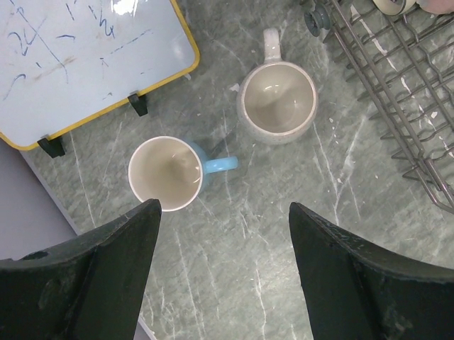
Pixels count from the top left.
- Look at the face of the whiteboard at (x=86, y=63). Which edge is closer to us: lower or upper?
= the upper edge
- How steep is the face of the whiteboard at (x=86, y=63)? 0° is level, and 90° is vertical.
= 34°
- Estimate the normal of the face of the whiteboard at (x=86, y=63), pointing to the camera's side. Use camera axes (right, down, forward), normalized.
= (0.14, 0.59, -0.79)
